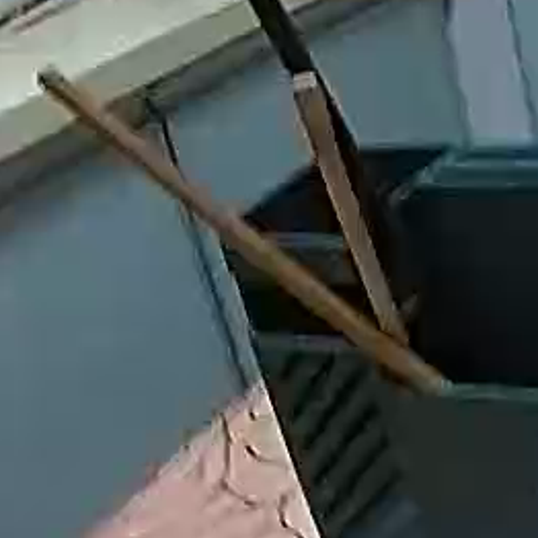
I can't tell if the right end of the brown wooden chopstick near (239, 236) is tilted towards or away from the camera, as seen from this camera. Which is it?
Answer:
away from the camera
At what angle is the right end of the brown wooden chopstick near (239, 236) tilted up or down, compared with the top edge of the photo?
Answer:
down by 39 degrees
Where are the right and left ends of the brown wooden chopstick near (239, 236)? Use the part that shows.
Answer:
(442, 396) and (42, 69)
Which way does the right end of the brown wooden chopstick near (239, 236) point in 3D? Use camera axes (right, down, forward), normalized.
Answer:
x=0.77, y=0.61, z=0.17
